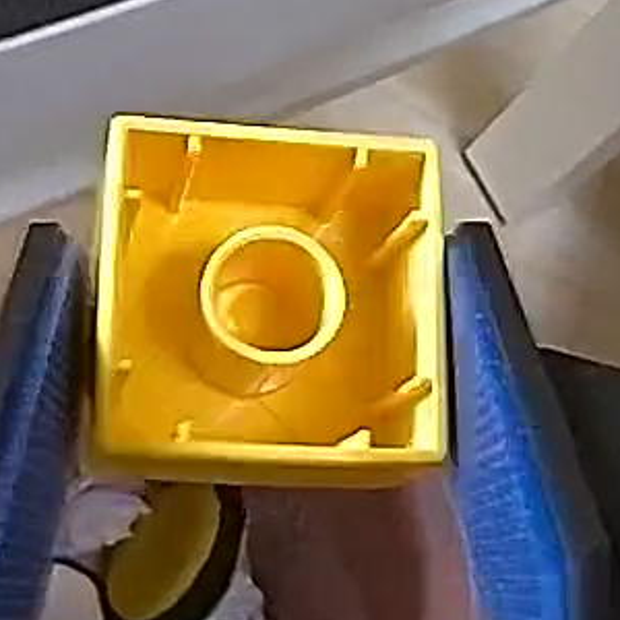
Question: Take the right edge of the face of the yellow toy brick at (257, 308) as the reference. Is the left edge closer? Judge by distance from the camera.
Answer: yes

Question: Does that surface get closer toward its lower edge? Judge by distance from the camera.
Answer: yes

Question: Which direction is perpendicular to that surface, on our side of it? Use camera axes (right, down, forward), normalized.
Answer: x=0.27, y=-0.21, z=-0.94

